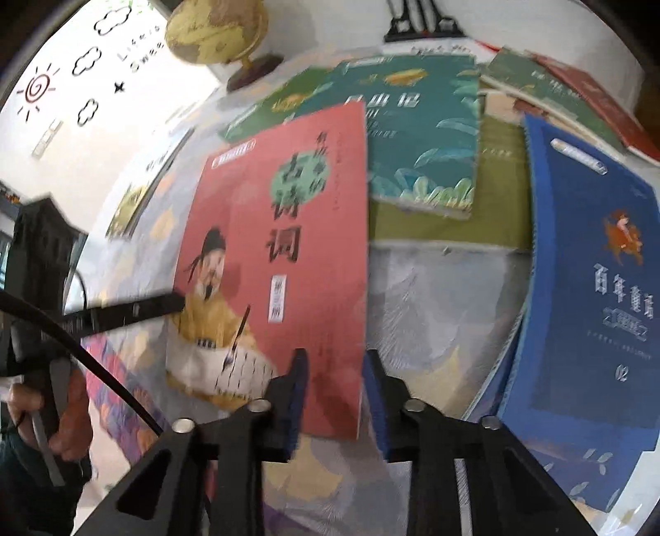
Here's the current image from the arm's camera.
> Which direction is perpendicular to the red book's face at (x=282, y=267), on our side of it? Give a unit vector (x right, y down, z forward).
x=-0.36, y=-0.26, z=-0.90
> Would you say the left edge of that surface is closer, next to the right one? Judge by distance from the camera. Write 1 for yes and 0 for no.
0
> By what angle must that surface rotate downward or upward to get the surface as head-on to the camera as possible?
turn it downward by 18°
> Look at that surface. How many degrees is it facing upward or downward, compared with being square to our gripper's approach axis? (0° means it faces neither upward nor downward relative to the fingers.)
upward by 26°
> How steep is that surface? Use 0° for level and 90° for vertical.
7°
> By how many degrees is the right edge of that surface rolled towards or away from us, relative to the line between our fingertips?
towards us by 21°
